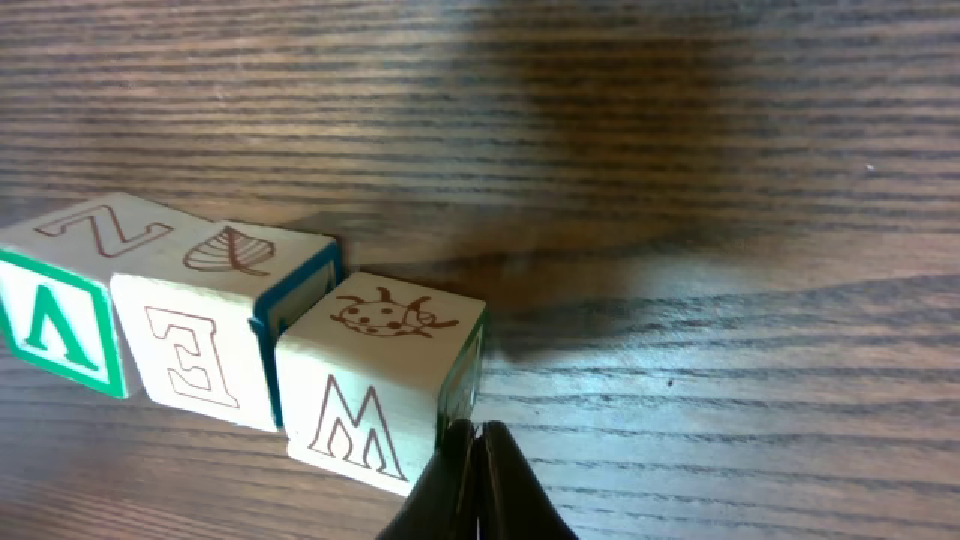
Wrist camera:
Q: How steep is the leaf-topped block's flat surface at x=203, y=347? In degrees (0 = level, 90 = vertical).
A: 2 degrees.
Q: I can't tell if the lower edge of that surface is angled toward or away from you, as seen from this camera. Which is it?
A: Away.
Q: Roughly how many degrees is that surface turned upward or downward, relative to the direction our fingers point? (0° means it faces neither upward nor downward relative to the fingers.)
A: Down by 1 degree.
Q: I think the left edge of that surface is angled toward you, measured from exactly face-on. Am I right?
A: No.
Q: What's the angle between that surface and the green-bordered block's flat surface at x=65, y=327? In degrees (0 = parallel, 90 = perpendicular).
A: 2 degrees.
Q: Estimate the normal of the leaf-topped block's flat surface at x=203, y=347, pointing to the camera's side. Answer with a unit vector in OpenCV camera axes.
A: (-0.22, 0.42, -0.88)
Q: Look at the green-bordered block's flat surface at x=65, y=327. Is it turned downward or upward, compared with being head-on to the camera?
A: Down.
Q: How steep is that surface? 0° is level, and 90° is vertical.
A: 2 degrees.
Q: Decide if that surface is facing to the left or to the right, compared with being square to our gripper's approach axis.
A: Left.
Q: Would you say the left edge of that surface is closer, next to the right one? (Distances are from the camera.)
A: No.
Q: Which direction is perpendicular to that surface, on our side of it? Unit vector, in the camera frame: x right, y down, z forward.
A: (-0.26, 0.40, -0.88)
